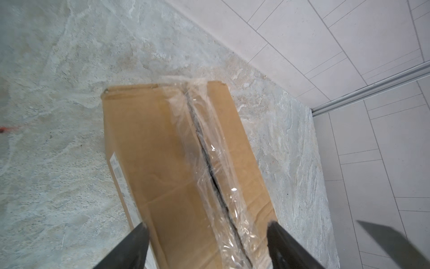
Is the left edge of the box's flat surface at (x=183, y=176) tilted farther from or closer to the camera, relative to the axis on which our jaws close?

closer

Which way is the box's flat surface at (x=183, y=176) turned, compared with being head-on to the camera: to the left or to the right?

right

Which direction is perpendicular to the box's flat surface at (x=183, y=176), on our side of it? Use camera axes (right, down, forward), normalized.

(0.57, -0.26, -0.78)

